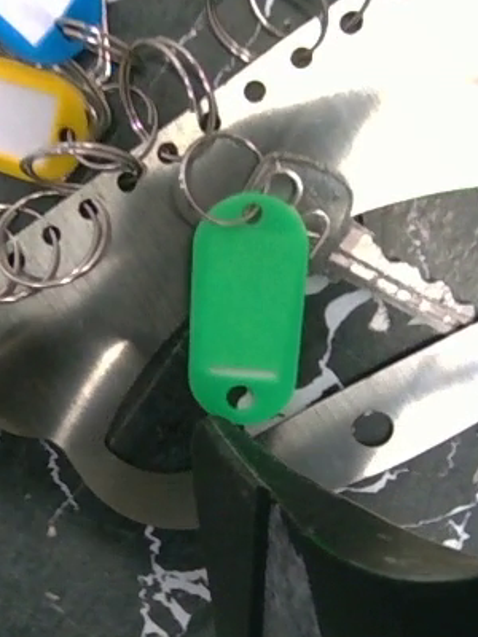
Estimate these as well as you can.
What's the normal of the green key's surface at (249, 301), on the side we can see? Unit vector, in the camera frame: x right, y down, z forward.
[-0.09, 0.24, -0.97]
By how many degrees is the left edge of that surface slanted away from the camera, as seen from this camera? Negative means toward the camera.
4
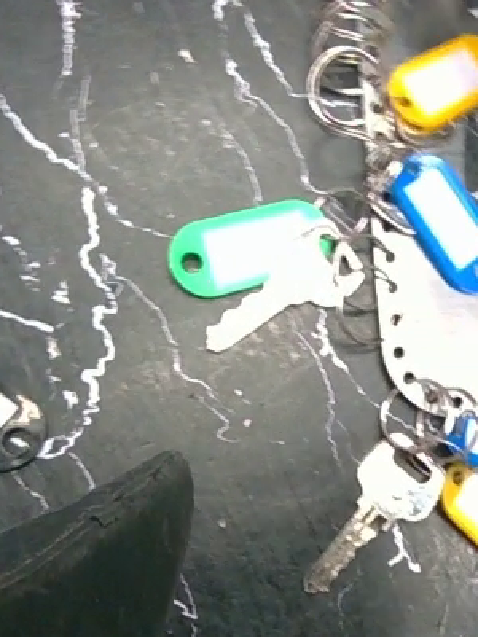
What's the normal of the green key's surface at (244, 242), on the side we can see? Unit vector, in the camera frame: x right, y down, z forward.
[0.10, -0.22, -0.97]
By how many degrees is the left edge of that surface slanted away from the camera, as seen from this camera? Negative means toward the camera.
-7
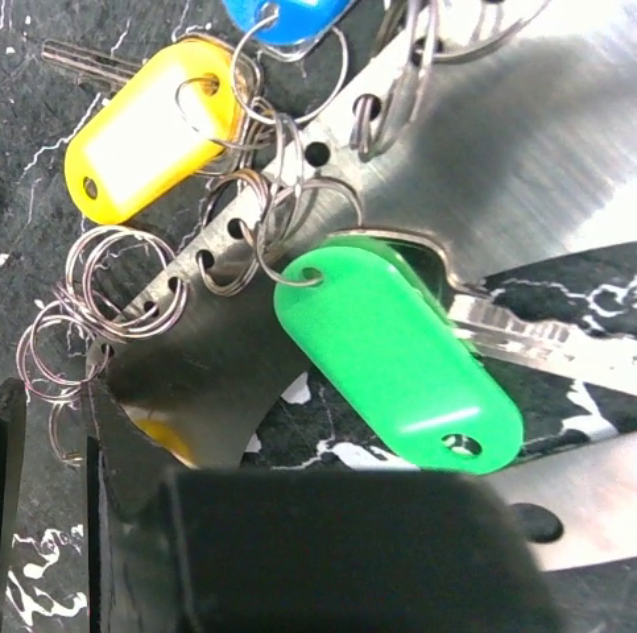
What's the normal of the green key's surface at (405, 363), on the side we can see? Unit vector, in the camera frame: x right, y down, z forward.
[-0.30, 0.45, -0.84]
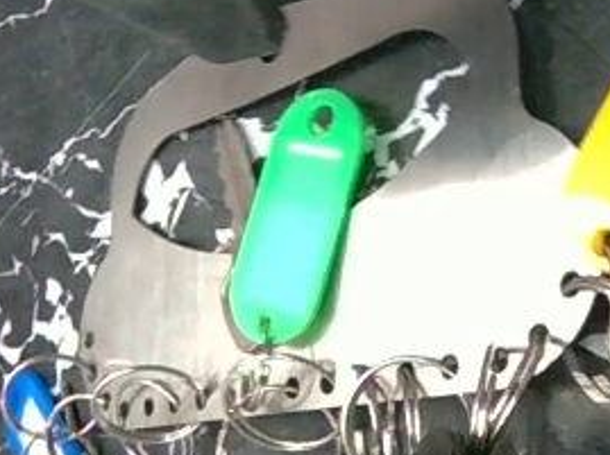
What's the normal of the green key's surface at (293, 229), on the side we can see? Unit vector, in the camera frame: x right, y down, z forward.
[-0.61, -0.15, -0.77]
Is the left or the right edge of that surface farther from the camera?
left
